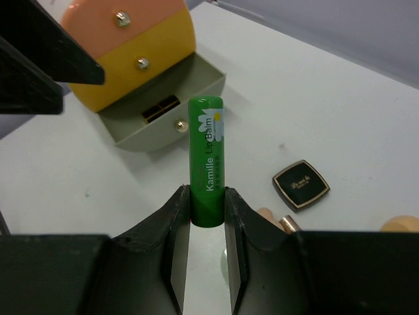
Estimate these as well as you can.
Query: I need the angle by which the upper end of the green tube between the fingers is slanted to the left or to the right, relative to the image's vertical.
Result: to the left by 1°
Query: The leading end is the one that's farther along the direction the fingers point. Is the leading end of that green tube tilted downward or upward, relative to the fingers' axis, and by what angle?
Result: upward by 48°
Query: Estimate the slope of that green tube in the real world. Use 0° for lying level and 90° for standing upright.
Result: 39°
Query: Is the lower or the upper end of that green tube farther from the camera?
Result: the lower end
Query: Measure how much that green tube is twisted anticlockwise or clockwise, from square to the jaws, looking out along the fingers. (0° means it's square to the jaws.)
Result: anticlockwise by 1°
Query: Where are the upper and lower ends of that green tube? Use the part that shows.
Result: (205, 96) and (207, 227)
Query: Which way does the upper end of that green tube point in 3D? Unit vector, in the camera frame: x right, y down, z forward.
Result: x=-0.02, y=-0.99, z=-0.13
